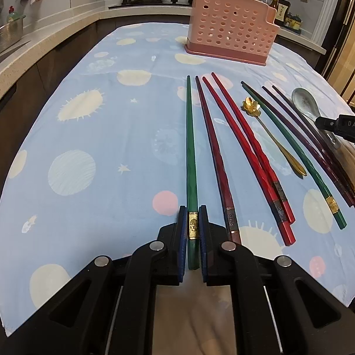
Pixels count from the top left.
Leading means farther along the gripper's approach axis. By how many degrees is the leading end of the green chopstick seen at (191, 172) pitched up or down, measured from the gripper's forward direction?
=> 39 degrees up
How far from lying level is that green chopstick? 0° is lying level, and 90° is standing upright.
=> 0 degrees
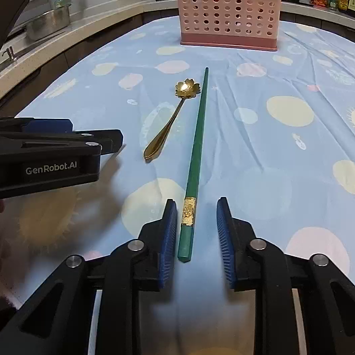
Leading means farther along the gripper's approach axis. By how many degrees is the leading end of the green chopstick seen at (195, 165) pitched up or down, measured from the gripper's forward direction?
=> 31 degrees up
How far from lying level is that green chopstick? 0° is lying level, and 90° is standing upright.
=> 2 degrees
